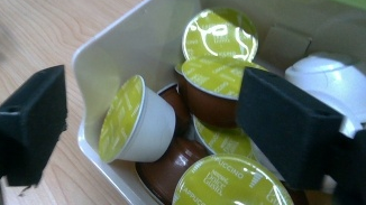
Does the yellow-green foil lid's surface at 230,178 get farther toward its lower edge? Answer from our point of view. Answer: No.
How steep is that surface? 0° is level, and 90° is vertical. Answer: 19°.
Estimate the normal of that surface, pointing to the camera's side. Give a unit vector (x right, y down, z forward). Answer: x=-0.25, y=-0.46, z=-0.85
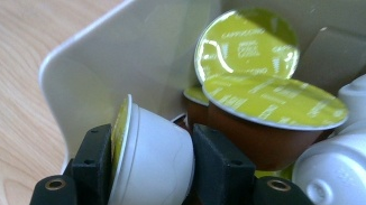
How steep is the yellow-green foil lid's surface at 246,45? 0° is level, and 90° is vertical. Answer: 34°.
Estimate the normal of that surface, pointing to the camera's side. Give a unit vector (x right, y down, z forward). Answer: x=-0.03, y=-0.15, z=-0.99
